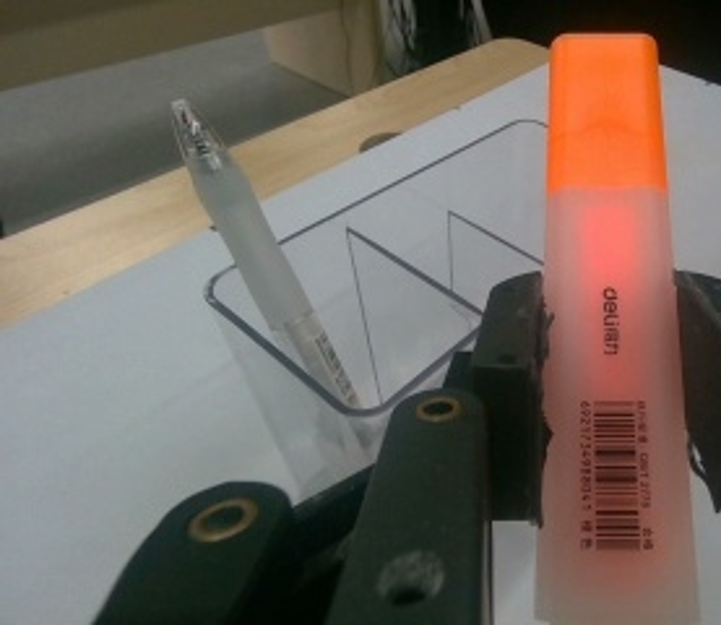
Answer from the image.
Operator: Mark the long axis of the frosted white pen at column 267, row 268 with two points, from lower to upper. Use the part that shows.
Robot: column 346, row 412 and column 174, row 102
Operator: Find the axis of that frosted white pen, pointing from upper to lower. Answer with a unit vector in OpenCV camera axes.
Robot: (0.41, 0.86, 0.31)
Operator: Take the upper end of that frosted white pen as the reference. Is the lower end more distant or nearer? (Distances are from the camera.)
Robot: More distant.
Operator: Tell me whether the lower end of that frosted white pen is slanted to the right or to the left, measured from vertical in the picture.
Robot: Right.
